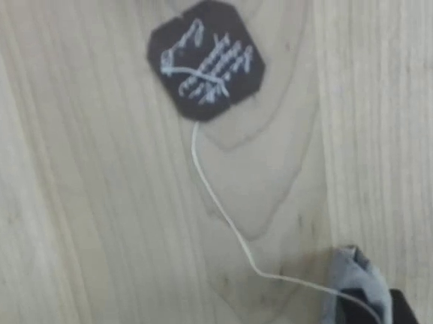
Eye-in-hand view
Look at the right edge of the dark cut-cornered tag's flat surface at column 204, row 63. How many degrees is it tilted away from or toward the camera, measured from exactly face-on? 4° away from the camera
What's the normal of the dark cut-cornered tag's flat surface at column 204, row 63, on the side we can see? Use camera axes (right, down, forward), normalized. (0.09, 0.14, -0.99)
